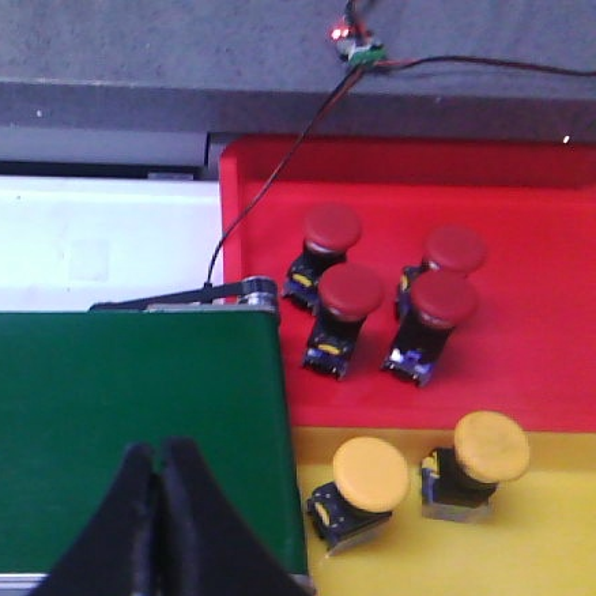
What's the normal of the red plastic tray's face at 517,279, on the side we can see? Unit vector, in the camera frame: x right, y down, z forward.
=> (0.18, -0.60, -0.78)
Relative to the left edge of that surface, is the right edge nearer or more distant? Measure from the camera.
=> More distant
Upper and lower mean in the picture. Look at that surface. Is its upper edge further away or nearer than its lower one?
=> Further away
